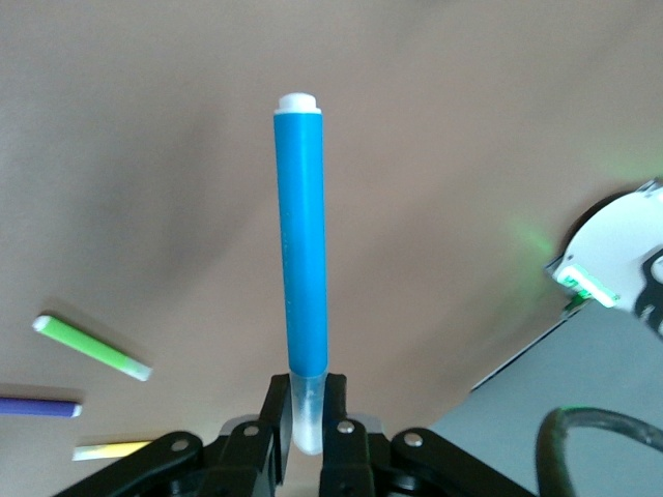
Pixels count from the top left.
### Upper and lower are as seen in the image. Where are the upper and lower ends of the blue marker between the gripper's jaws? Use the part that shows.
(297, 93) and (311, 454)

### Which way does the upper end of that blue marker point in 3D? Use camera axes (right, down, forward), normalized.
[-0.01, -0.94, -0.34]

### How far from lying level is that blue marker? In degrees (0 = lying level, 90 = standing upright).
19 deg

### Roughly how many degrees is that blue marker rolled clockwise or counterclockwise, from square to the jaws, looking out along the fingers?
0 deg

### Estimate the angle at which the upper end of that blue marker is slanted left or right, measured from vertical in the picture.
Left by 2 deg

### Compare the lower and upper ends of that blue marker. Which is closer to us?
The upper end

